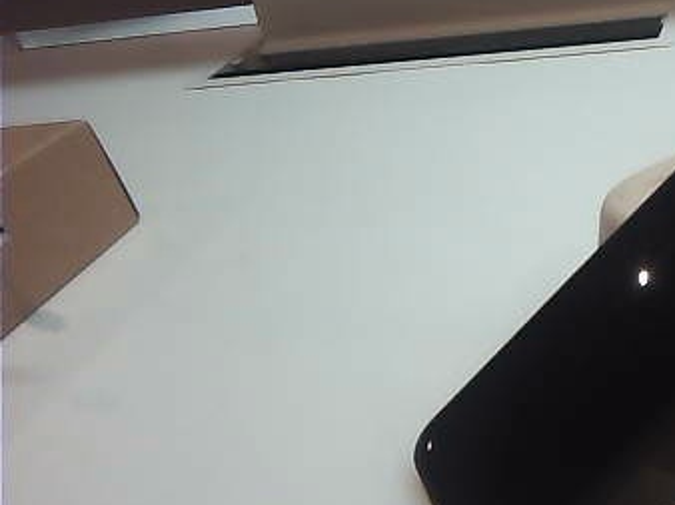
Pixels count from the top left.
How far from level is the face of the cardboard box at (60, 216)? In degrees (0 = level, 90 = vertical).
87 degrees

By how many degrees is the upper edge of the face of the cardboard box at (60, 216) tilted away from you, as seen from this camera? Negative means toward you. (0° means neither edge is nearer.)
4

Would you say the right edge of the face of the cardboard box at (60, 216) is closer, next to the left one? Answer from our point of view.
No

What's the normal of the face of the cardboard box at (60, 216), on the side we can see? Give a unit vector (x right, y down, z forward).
x=0.81, y=-0.04, z=-0.58

